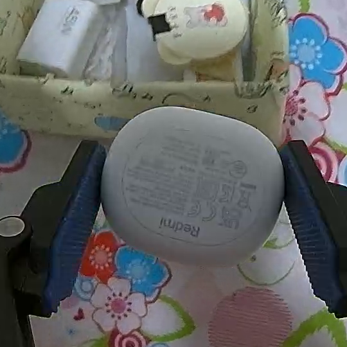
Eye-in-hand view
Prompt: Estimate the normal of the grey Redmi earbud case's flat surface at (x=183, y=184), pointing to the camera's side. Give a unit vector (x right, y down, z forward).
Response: x=-0.13, y=-0.06, z=-0.99

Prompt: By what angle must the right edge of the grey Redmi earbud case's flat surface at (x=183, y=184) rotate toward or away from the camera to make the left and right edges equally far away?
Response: turn it away from the camera by 6 degrees

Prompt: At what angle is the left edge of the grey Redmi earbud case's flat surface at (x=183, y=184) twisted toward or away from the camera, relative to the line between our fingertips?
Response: away from the camera by 5 degrees

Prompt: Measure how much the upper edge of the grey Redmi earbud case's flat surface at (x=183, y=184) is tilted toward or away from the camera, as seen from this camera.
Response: away from the camera by 2 degrees

